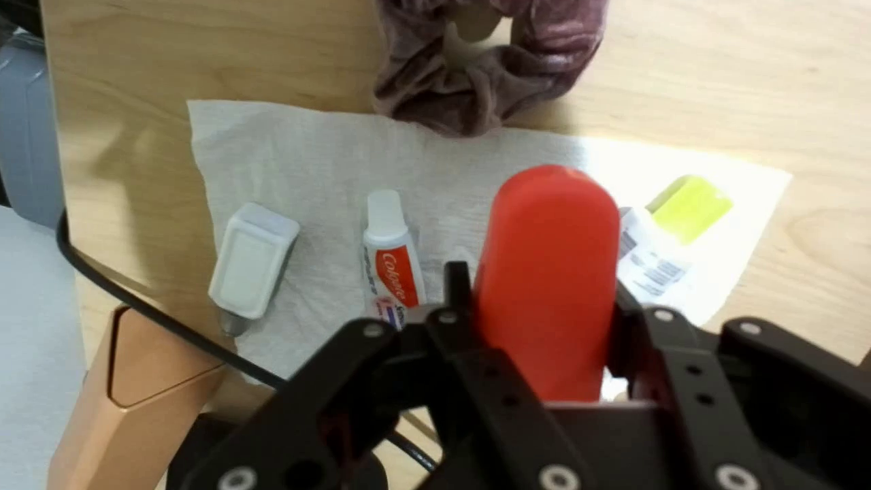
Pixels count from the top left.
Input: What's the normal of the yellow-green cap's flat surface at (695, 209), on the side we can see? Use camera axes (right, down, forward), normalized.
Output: (-0.28, 0.00, -0.96)
